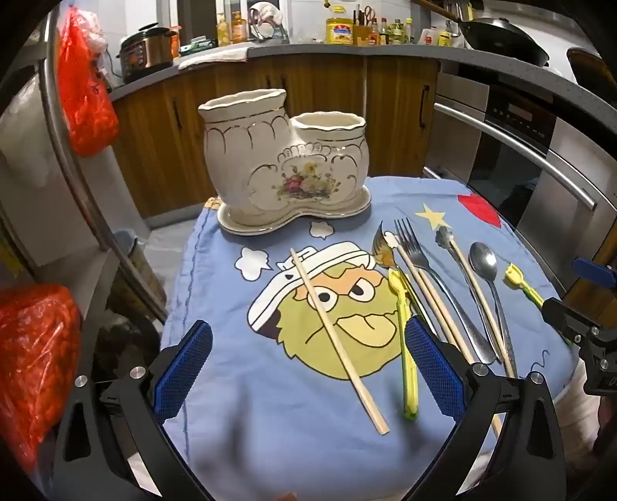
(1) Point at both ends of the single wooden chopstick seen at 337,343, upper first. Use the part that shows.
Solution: 290,249 and 384,434
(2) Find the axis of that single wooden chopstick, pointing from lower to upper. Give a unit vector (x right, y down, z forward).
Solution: [-0.35, -0.62, 0.70]
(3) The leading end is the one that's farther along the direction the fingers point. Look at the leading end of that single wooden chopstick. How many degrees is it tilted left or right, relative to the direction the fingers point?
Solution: left by 22 deg
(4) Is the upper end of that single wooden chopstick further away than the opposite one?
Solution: yep
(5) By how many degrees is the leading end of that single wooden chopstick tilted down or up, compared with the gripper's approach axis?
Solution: up by 27 deg
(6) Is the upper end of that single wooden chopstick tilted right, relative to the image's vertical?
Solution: nope
